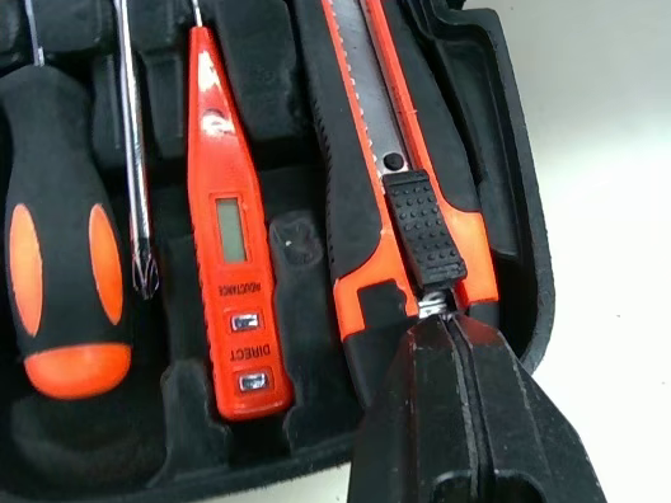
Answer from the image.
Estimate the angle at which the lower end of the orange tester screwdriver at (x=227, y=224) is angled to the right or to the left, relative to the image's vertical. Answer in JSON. {"direction": "right", "degrees": 8}
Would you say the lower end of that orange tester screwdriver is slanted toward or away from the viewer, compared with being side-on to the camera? Toward.
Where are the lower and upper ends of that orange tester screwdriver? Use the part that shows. (x=254, y=417) and (x=197, y=0)
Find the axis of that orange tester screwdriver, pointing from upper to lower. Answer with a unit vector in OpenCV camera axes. (0.17, 0.92, -0.35)
